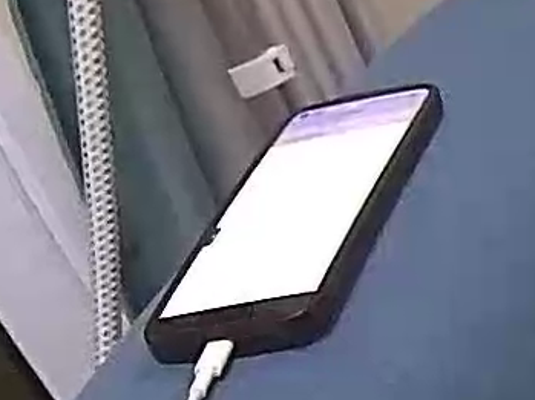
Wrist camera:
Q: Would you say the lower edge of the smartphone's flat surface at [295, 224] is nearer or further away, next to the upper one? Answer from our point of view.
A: nearer
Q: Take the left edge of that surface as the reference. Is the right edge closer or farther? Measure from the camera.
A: closer
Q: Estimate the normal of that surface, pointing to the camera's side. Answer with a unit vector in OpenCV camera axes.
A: x=-0.36, y=-0.83, z=-0.42
